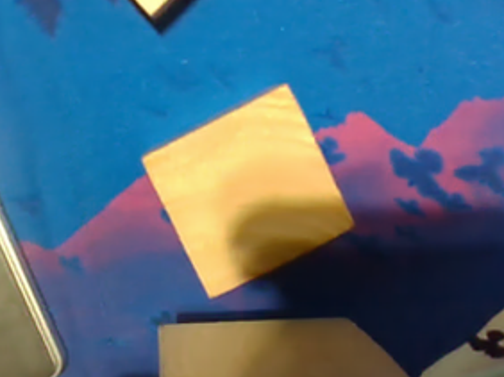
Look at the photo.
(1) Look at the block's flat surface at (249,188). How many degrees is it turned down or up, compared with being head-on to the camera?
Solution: down by 6°
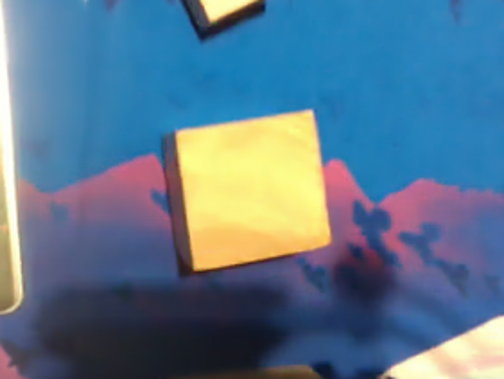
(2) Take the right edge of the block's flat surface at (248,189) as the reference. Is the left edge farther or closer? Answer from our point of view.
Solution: closer
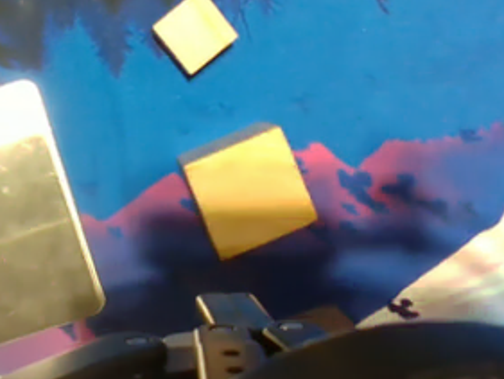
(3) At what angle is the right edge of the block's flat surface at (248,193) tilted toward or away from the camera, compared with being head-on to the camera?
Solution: away by 8°
